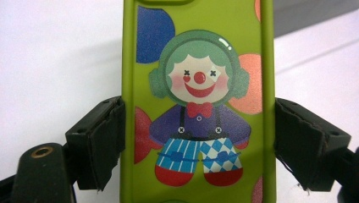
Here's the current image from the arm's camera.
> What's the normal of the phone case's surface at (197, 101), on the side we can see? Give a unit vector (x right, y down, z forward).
(-0.02, -0.09, -1.00)
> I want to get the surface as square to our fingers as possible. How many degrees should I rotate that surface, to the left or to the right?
turn it to the right by 1°
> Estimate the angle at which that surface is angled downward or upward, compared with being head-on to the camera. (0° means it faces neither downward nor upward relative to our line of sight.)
upward by 5°
